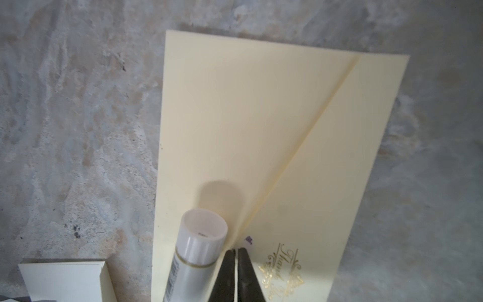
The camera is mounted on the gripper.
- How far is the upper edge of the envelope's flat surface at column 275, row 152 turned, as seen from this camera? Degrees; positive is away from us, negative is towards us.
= -6
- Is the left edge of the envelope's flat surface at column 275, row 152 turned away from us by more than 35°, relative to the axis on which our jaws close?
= No
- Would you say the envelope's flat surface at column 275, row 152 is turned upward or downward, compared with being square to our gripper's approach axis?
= Up
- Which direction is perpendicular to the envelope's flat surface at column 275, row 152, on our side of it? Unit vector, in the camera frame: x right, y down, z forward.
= (-0.18, 0.10, -0.98)
